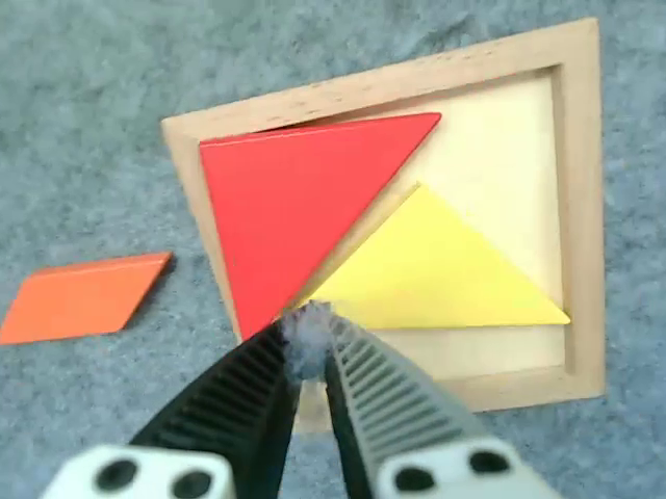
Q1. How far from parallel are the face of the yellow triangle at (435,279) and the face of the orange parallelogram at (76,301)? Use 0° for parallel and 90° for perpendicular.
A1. 3 deg

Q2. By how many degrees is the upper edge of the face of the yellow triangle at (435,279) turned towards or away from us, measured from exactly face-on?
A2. towards by 23 deg

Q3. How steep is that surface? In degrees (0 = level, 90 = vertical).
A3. 2 deg

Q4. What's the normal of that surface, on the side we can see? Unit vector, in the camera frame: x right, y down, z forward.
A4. x=-0.05, y=0.32, z=-0.95

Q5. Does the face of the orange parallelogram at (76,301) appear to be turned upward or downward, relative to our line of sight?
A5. down

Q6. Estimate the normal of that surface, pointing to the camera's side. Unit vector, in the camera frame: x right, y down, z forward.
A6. x=-0.01, y=0.36, z=-0.93

